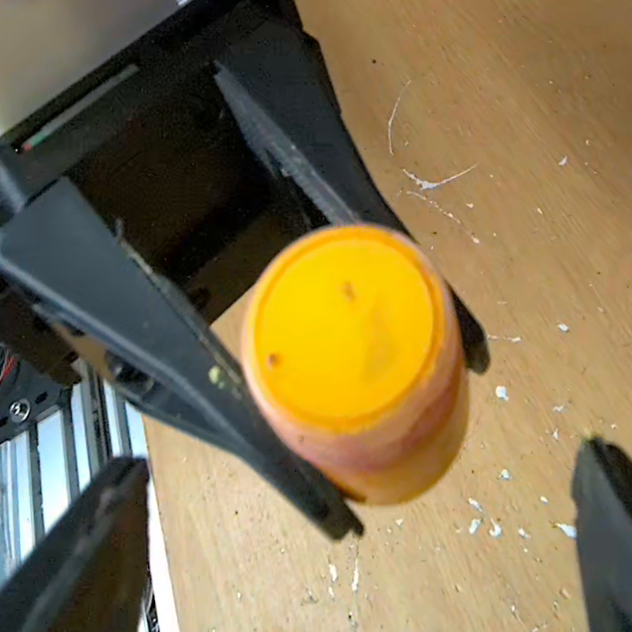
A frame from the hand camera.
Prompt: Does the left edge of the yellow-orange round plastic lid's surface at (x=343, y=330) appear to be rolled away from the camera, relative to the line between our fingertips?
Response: yes

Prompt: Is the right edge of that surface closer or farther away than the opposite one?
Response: closer

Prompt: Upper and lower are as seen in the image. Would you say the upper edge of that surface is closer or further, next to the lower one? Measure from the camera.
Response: further

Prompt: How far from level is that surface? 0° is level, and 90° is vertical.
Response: 8°

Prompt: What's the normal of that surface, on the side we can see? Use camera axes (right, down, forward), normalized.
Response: x=-0.29, y=-0.24, z=-0.93

